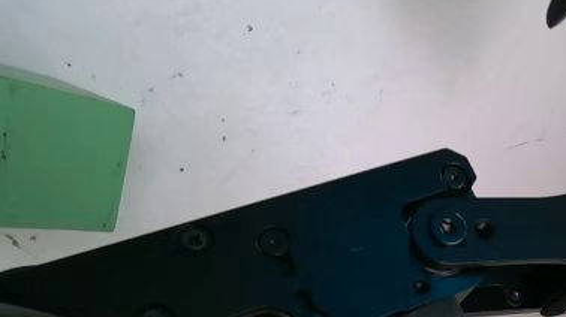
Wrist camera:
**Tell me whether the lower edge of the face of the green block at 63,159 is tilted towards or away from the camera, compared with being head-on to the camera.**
away

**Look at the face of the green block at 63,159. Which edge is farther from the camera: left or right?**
right

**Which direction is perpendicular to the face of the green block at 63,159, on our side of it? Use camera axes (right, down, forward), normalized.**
[0.70, 0.27, -0.66]

